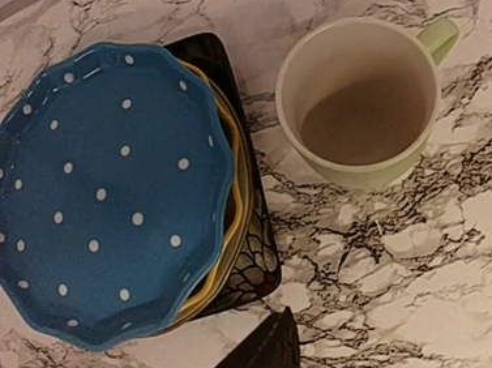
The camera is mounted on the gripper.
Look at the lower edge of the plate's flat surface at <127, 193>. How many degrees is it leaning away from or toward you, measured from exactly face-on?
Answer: 14 degrees toward me
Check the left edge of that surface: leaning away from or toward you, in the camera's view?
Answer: Away from me
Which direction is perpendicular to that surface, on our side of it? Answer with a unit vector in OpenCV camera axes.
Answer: x=-0.25, y=-0.22, z=-0.94
